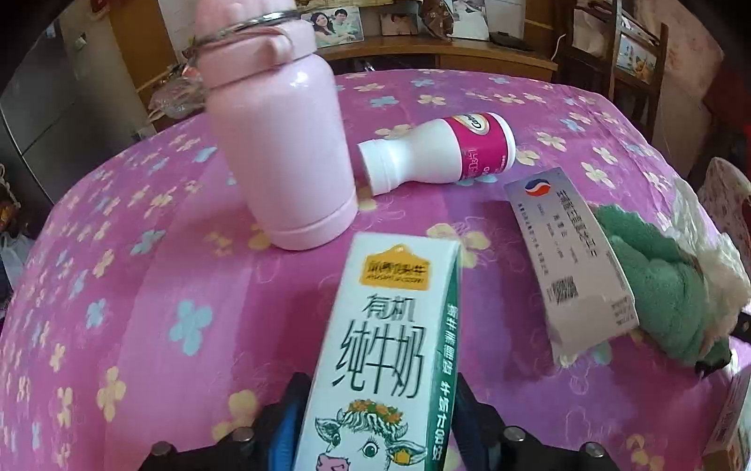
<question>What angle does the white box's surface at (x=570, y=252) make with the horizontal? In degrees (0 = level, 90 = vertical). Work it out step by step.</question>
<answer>Normal (right, down, forward): (-0.65, -0.57, -0.50)
Up: (-0.09, -0.69, -0.72)
Result: 36 degrees.</answer>
